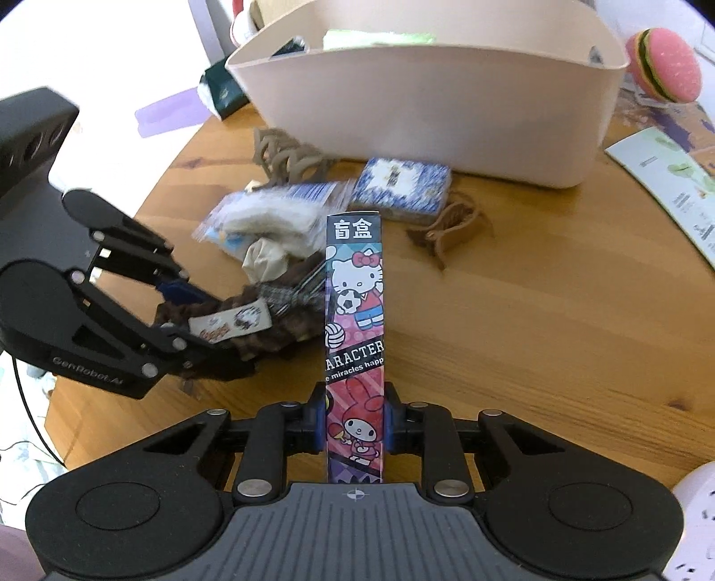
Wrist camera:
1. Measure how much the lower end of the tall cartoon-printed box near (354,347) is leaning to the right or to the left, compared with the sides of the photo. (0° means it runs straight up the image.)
0°
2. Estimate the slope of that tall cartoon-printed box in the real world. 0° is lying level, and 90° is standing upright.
15°
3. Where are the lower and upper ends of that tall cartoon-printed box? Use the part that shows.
(354,483) and (354,211)
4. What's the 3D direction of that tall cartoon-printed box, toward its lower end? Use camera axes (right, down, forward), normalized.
(0.00, 0.98, -0.20)
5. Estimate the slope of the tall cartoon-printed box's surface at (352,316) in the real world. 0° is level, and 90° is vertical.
19°
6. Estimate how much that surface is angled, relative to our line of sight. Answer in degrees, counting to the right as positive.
-3
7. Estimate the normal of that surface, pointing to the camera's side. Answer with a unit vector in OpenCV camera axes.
(-0.04, -0.21, -0.98)
